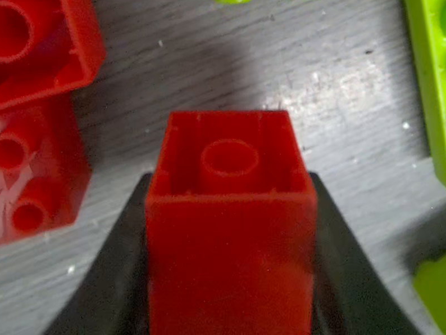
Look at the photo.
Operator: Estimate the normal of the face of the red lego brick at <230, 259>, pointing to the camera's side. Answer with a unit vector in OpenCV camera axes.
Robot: [0.03, 0.55, -0.83]
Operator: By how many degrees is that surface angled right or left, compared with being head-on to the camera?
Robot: 3° right
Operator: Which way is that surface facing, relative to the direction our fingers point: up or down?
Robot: up
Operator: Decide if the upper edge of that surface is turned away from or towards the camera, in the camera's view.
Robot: towards
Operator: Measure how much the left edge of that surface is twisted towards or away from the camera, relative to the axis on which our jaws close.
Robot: 1° towards
